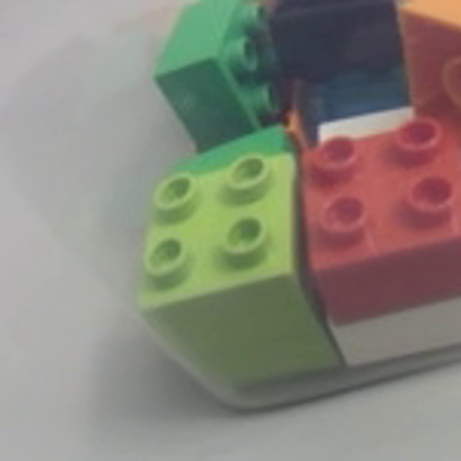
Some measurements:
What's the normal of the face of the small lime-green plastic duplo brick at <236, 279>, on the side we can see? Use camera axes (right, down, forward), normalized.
[-0.07, 0.73, -0.67]
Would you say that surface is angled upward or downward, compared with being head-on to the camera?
Down
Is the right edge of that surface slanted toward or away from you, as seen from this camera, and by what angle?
5° toward
